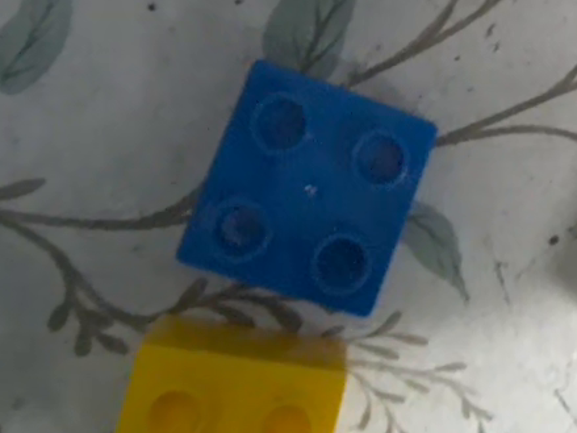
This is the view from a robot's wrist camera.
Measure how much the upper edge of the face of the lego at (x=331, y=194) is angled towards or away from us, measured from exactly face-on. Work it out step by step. Normal (right, down, forward): [-0.01, 0.15, -0.99]
Result: towards us by 7°
